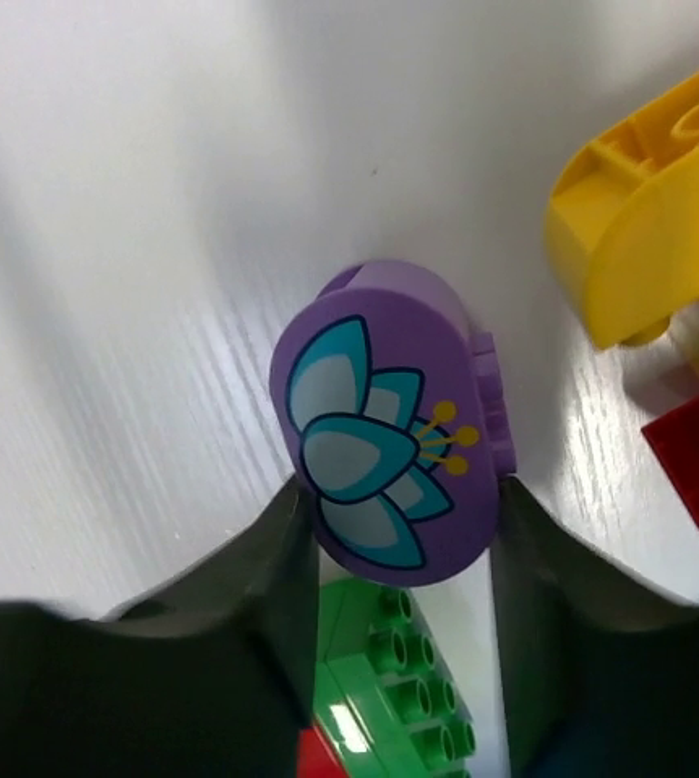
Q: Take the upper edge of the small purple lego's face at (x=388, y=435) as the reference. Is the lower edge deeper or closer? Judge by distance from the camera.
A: Deeper
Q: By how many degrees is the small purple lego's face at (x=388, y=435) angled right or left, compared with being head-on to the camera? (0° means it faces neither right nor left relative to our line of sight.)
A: 9 degrees left
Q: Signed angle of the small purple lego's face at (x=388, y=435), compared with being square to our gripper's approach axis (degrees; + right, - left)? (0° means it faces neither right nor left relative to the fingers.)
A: -8
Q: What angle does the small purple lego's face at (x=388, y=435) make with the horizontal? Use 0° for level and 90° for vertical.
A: 2 degrees
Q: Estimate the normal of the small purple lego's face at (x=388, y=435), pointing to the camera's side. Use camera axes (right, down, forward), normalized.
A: [-0.21, 0.32, -0.93]
